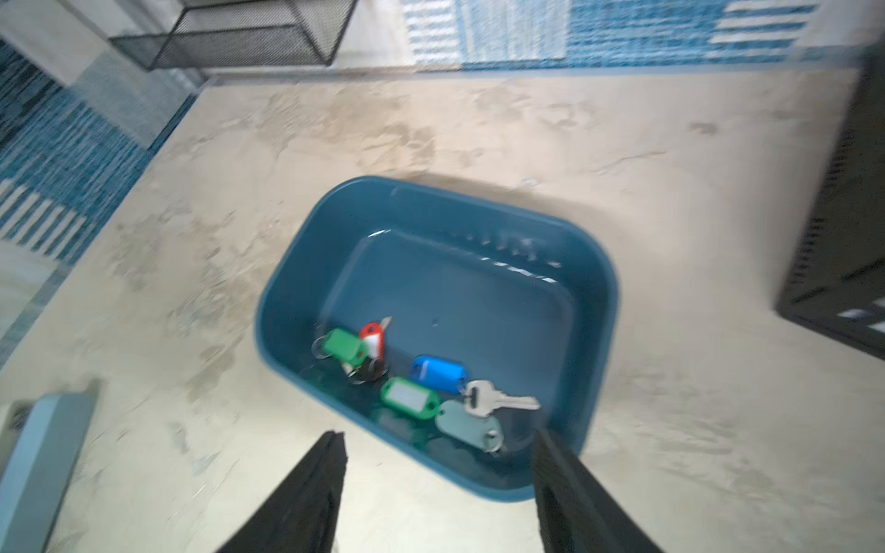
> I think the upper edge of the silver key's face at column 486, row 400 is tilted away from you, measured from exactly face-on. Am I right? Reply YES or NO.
YES
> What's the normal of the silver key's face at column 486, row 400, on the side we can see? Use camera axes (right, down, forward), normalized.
[-0.11, -0.52, -0.85]
